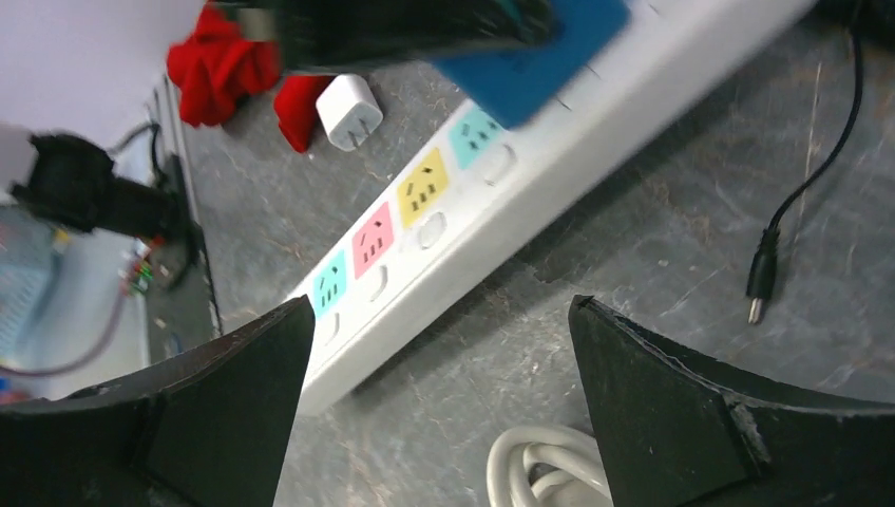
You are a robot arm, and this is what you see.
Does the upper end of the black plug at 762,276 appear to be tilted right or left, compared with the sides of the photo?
Right.
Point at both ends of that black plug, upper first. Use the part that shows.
771,228 and 753,324
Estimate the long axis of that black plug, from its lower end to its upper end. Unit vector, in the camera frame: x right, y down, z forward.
x=0.22, y=-0.97, z=0.06
